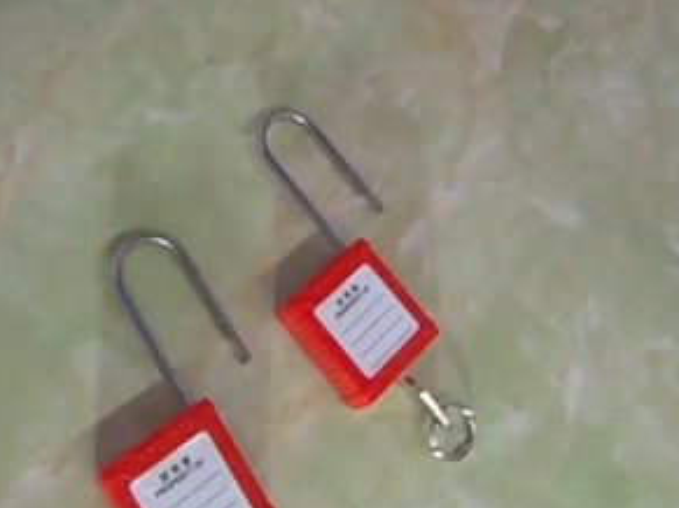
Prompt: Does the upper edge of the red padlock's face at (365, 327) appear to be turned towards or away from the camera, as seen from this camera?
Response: away from the camera

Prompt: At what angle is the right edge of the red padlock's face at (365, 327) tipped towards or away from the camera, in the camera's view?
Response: 20° away from the camera

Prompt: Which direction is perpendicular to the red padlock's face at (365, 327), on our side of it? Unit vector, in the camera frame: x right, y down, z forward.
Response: (0.31, -0.21, -0.93)

